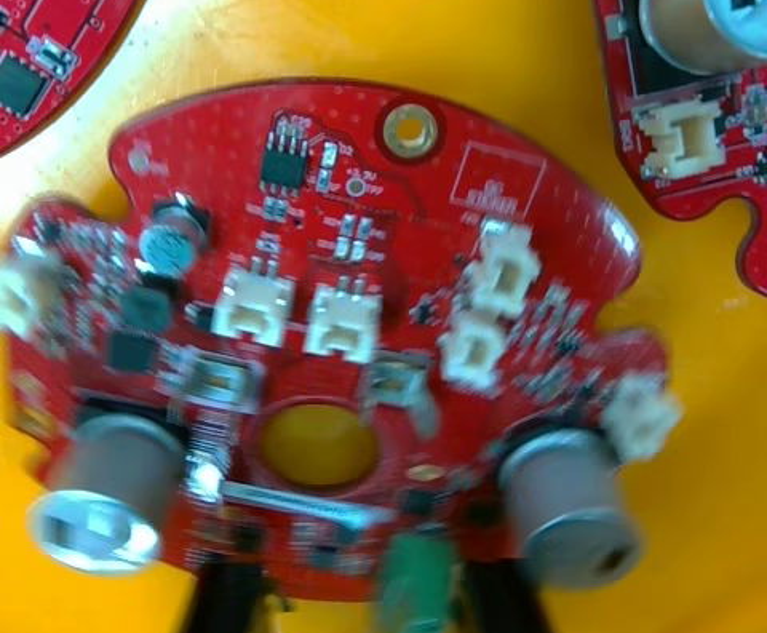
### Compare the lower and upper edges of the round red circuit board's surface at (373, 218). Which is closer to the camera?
upper

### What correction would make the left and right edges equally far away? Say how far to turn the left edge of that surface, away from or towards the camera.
turn it 1° towards the camera

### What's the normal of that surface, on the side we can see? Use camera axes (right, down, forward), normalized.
(0.00, 0.52, -0.85)

